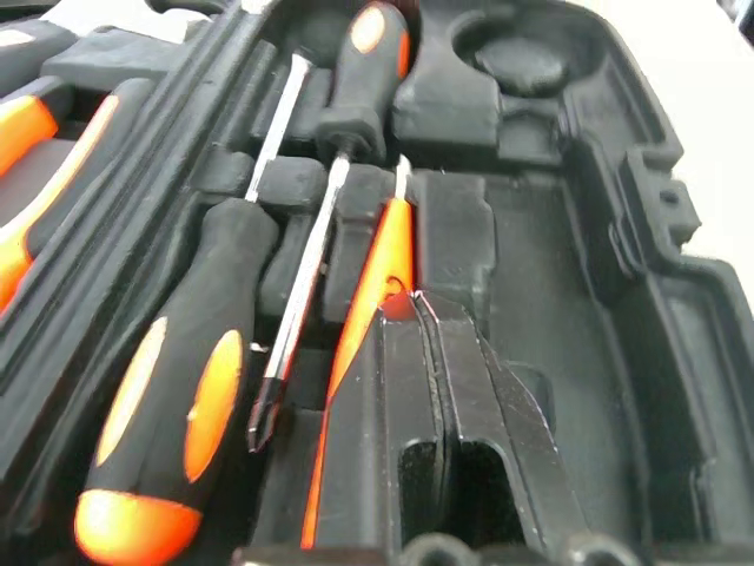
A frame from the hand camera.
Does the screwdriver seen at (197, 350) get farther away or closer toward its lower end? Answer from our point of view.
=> Closer.
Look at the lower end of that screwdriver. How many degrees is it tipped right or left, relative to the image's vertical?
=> Left by 20 degrees.
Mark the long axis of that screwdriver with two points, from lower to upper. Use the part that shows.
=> (119, 564) and (263, 172)
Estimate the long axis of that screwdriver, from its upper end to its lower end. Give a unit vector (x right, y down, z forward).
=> (-0.09, 0.78, -0.62)
